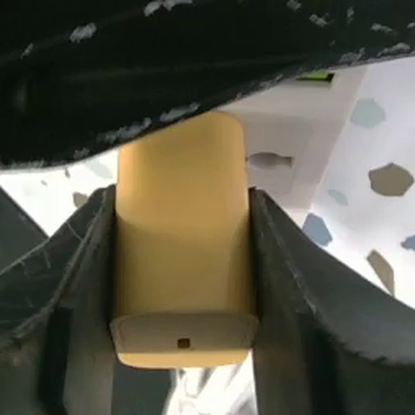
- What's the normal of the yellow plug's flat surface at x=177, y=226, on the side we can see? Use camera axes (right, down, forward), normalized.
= [0.03, -0.33, -0.95]
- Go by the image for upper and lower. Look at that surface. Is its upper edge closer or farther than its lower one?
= farther
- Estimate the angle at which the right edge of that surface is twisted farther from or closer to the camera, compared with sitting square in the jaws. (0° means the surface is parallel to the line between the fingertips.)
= 0 degrees
